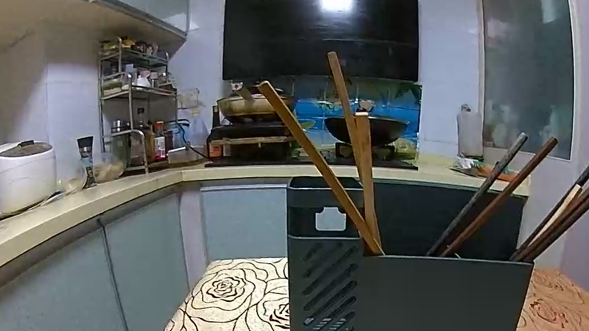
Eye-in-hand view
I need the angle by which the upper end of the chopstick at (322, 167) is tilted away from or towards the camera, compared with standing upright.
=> 20 deg towards the camera.
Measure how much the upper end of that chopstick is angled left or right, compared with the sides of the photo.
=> 34 deg left.
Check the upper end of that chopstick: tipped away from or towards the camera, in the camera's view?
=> Towards the camera.
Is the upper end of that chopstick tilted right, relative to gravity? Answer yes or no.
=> No.
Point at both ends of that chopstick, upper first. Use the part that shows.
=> (261, 83) and (379, 255)
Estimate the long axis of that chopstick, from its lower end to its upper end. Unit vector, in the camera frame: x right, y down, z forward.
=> [-0.55, -0.77, -0.31]
